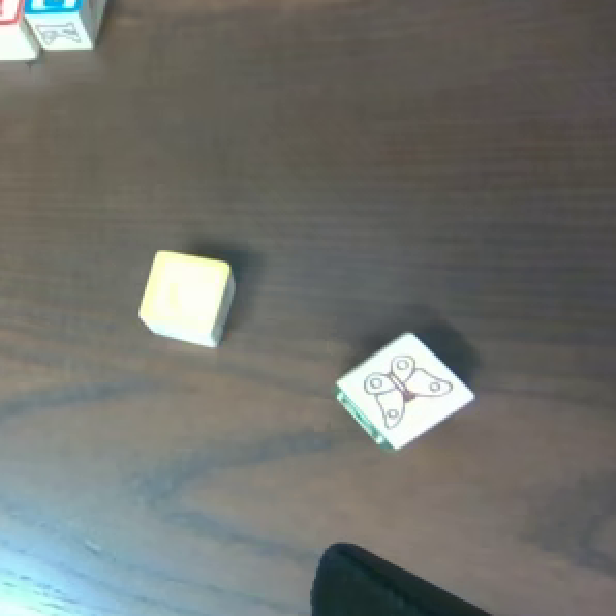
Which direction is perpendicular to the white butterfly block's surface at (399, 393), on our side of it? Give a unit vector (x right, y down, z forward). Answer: [0.07, -0.19, -0.98]
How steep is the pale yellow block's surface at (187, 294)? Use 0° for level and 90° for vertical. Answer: 2 degrees
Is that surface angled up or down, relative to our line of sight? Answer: up
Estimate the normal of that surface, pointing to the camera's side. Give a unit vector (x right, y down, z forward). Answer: [-0.01, -0.21, -0.98]
